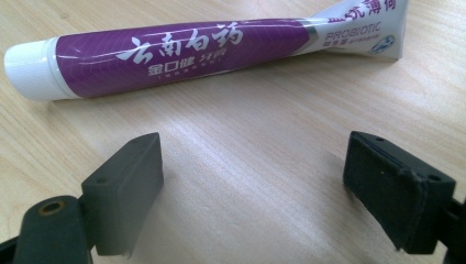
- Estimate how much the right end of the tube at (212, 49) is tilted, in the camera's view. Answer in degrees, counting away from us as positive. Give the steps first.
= Ends: right (404, 20); left (9, 81)
Axis, left to right (right, down, forward): x=0.98, y=-0.18, z=0.08
Result: 5
